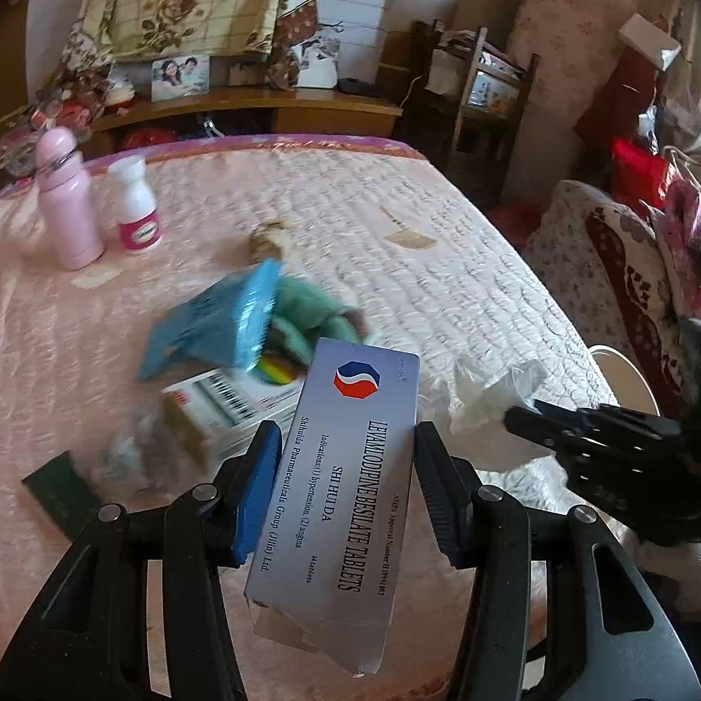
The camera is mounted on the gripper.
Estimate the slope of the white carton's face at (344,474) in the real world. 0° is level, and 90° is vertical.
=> 8°.
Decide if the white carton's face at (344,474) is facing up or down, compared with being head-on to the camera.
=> Up.
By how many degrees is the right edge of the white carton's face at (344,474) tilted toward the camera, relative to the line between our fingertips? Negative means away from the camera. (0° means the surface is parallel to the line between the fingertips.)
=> -2
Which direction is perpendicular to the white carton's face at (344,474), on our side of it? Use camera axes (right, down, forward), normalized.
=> x=0.06, y=-0.64, z=-0.76
